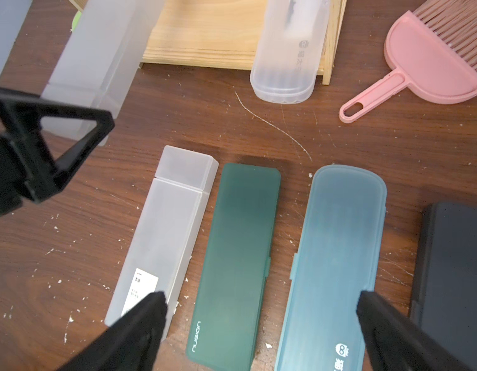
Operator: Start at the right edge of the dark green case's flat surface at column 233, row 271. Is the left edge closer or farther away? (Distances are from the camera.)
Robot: Farther away
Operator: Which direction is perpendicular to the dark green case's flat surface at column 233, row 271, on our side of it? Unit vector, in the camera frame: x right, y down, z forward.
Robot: x=-0.26, y=-0.24, z=-0.93
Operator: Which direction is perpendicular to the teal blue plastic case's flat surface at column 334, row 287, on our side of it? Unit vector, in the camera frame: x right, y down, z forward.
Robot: x=-0.29, y=-0.26, z=-0.92
